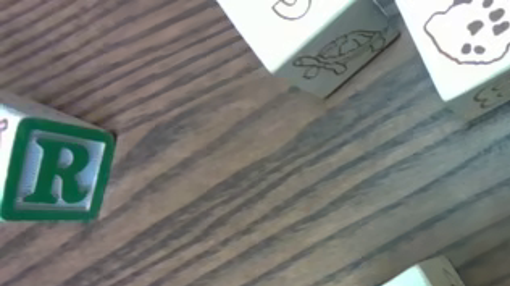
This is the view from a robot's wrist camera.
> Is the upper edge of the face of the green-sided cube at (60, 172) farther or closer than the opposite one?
closer
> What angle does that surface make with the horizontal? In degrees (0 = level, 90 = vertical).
89°
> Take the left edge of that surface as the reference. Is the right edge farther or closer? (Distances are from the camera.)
farther
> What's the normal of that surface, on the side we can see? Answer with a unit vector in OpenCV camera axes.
(0.79, 0.28, -0.55)
